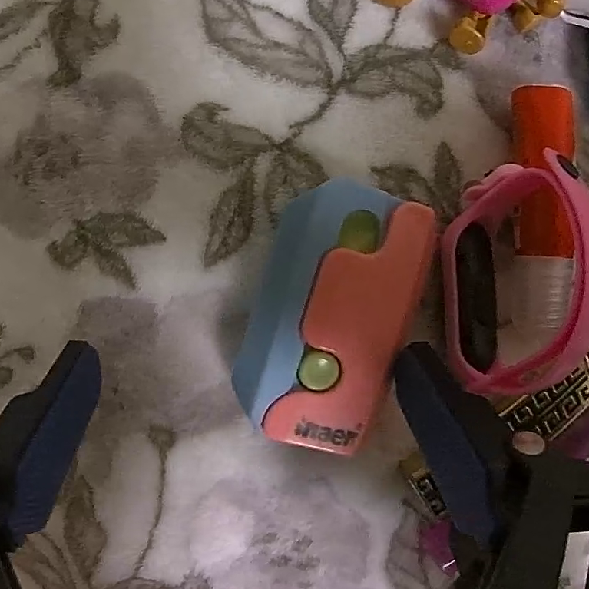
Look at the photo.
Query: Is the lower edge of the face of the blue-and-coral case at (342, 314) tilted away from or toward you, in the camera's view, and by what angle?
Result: 4° away
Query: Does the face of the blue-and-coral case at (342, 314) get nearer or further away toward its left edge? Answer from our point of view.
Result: Nearer
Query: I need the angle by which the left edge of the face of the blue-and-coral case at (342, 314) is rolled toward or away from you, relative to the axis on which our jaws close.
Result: 3° away
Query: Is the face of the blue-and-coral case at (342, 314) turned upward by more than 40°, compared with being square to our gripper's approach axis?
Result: No
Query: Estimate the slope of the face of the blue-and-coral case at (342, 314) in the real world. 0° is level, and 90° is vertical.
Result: 3°
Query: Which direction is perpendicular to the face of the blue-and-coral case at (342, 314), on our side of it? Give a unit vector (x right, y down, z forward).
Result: [0.07, 0.03, -1.00]
